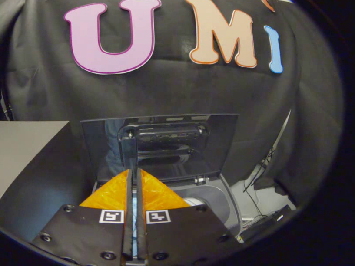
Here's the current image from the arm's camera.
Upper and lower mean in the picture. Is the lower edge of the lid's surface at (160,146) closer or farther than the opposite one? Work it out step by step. Normal (right, down, forward): (0.25, 0.49, -0.84)
Result: Farther
